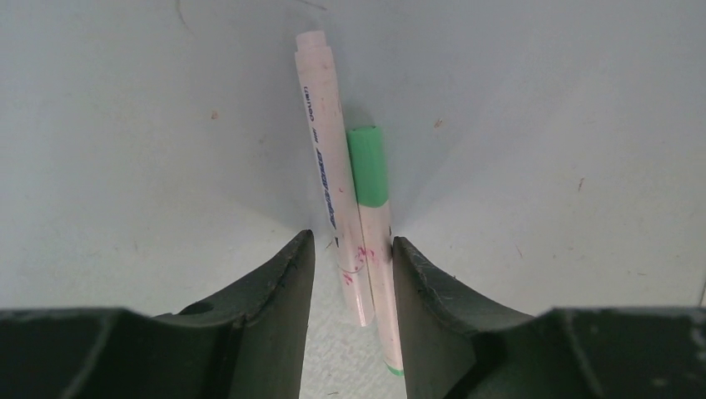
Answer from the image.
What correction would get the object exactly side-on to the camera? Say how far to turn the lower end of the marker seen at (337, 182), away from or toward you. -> Turn it toward me by 24°
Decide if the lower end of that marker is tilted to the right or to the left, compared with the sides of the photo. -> To the right
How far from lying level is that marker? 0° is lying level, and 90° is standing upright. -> 2°
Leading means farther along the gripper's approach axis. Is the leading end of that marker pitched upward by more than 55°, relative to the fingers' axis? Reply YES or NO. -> YES
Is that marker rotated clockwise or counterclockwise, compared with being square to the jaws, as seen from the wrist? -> Counterclockwise
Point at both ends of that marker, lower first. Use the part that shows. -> (363, 325) and (310, 31)
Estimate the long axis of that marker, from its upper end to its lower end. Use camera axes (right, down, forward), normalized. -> (0.15, 0.90, 0.40)
